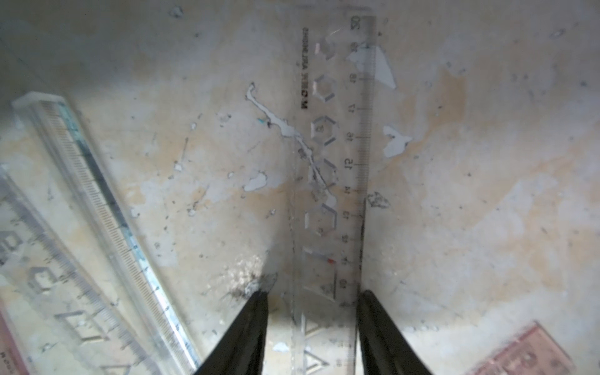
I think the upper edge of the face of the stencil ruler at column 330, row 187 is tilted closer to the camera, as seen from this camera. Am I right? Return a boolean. true
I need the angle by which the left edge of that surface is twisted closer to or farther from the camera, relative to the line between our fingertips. 1 degree farther
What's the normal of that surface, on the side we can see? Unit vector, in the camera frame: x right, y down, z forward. [-0.06, 0.20, -0.98]
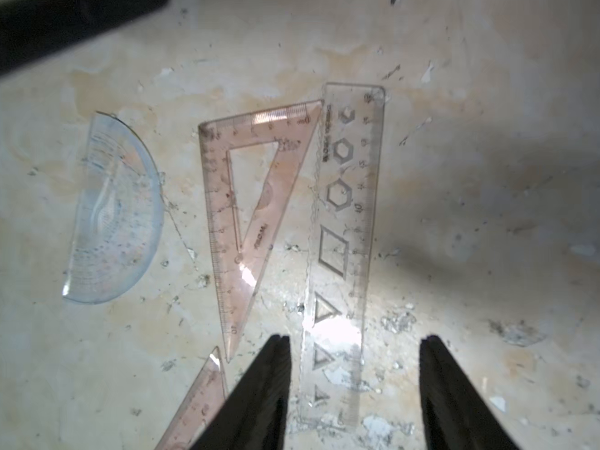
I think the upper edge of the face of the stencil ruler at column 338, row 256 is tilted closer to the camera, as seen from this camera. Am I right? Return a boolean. true
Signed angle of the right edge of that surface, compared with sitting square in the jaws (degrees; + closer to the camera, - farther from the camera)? 10
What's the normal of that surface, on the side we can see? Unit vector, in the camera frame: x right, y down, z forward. [-0.33, 0.15, -0.93]
